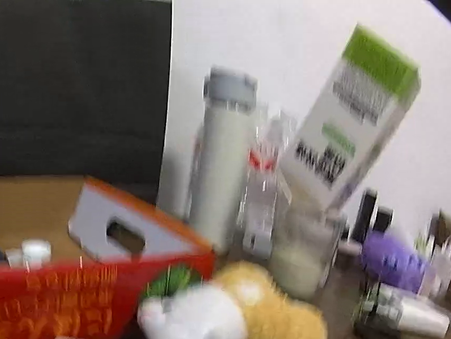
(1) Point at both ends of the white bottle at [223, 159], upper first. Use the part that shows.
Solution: [233, 71] and [206, 247]
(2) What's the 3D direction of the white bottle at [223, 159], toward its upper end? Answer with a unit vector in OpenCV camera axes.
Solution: (0.21, -0.98, -0.07)
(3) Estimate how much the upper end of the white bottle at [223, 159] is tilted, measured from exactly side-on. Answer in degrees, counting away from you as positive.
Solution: -3
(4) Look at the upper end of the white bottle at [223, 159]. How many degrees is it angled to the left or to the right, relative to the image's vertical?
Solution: 9 degrees right
